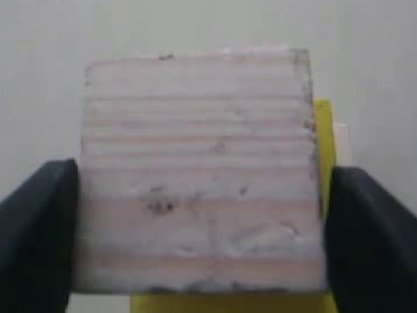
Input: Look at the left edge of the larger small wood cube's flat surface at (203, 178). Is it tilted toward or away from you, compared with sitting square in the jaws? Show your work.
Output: Normal (right, down, forward): [-0.17, -0.17, -0.97]
Line between the fingertips: [1.00, 0.00, 0.01]
Result: Away.
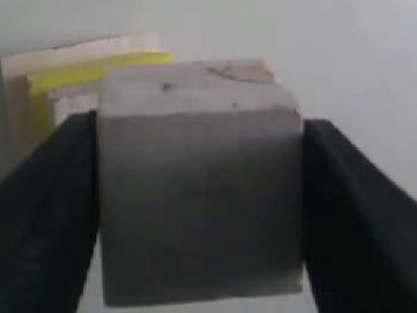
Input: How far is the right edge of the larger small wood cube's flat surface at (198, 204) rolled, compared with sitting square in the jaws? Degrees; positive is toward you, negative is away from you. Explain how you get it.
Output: Normal (right, down, forward): [0.07, 0.37, -0.93]
Line between the fingertips: [1.00, 0.00, 0.02]
Result: -3
